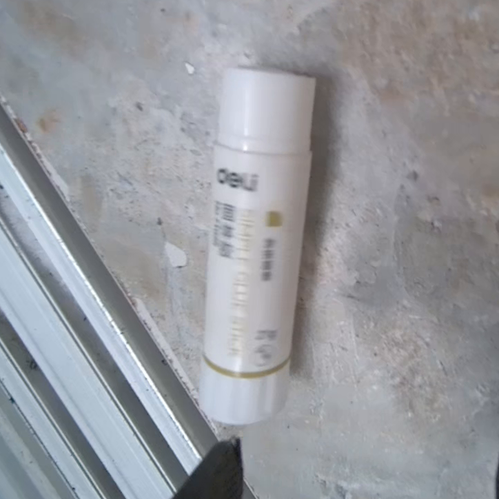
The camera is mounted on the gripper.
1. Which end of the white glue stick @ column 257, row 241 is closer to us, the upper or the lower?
the upper end
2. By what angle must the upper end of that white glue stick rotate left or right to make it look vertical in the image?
turn it left by 4 degrees
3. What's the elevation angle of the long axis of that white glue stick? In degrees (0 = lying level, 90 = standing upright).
1 degree
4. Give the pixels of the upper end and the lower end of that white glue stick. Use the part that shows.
column 269, row 70 and column 243, row 424
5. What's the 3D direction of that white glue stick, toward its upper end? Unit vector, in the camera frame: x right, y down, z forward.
(0.06, -0.95, -0.32)
